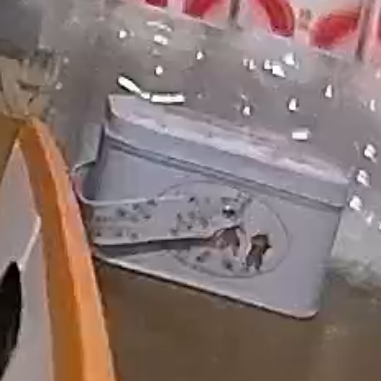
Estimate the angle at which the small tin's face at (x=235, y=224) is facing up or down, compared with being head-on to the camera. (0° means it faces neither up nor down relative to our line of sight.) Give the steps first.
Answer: Normal (right, down, forward): x=0.17, y=0.19, z=-0.97
Result: 13° down
